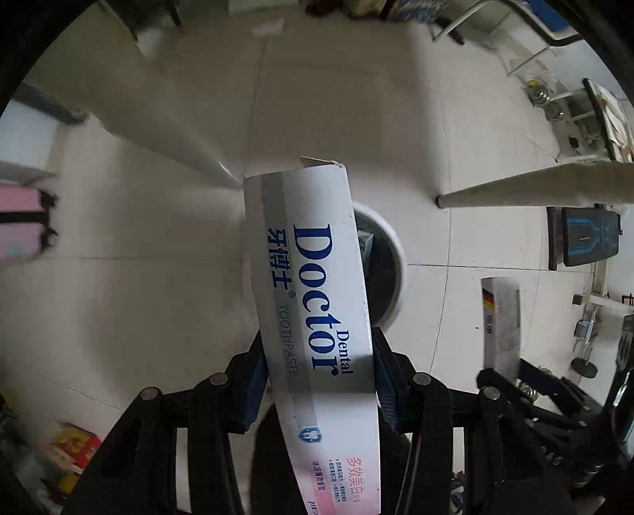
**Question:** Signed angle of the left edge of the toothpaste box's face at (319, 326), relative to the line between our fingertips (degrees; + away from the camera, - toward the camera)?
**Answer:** 2

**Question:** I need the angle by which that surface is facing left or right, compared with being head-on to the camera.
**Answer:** 0°

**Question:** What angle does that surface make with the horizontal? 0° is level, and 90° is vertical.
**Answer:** 11°

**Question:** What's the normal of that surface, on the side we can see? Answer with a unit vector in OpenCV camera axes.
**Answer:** [-0.02, -0.04, -1.00]

